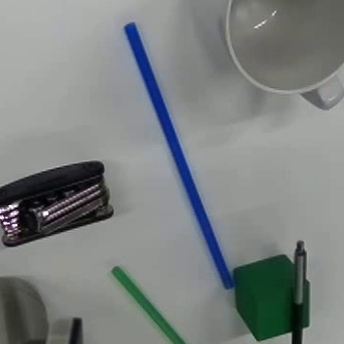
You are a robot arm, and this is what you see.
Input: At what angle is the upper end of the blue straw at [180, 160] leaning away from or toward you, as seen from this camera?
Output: toward by 29°
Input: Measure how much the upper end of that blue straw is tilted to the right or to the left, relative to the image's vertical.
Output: left by 21°
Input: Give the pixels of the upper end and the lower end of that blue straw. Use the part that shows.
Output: [128, 23] and [229, 289]
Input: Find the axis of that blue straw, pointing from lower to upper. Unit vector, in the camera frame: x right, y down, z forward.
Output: x=-0.33, y=-0.82, z=-0.47
